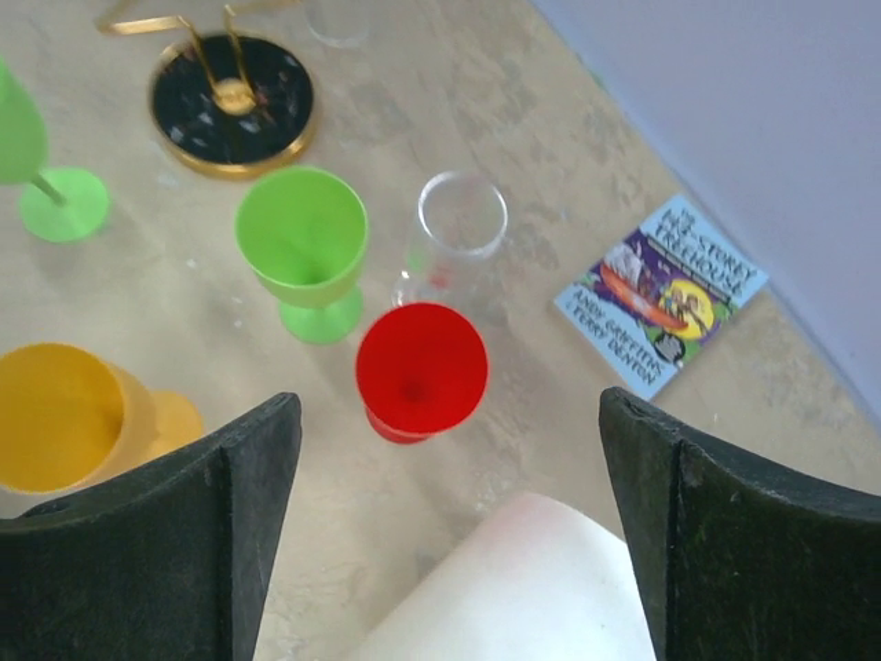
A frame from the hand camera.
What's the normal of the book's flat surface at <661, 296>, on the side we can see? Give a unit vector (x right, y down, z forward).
(0.11, -0.29, -0.95)
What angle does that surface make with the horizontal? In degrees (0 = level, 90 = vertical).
3 deg
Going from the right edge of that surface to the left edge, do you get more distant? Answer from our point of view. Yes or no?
No
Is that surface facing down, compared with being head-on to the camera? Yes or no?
No
